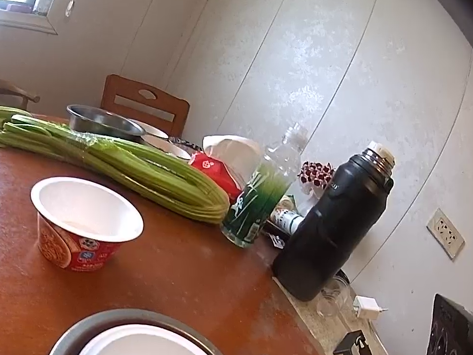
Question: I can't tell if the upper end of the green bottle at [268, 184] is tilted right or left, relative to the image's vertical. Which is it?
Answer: right

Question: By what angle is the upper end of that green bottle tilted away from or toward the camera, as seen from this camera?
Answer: 3 degrees toward

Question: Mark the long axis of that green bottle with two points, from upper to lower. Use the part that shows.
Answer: [302, 126] and [231, 241]

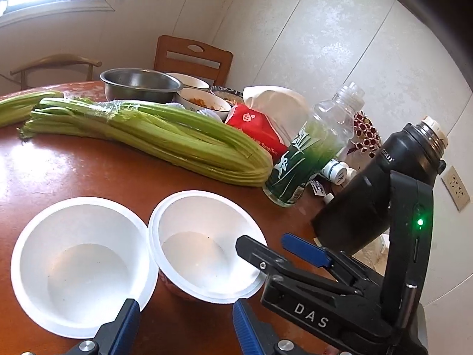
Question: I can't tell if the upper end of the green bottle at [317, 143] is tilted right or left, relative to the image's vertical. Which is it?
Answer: right

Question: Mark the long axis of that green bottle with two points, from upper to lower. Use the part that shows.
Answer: [356, 84] and [272, 201]

